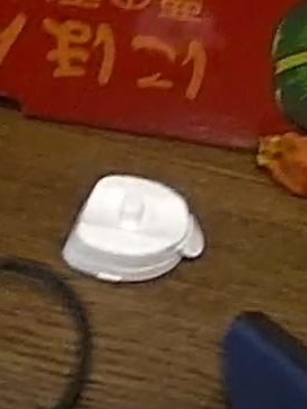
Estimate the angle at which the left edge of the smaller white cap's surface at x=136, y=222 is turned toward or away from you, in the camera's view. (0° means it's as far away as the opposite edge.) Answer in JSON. {"direction": "toward", "degrees": 4}
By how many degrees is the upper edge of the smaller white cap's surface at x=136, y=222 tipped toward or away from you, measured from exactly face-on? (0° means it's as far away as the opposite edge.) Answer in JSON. {"direction": "away", "degrees": 45}
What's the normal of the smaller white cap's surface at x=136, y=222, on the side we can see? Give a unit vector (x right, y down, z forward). (0.06, -0.72, -0.69)
